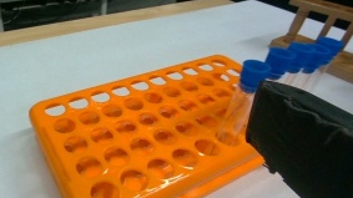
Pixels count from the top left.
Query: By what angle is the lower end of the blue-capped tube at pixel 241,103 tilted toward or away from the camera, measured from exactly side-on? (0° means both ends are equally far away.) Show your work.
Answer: Ends: lower 225,143; upper 257,60
Axis, upper to lower (right, down, forward): x=-0.11, y=0.69, z=0.71
Result: 44 degrees away from the camera
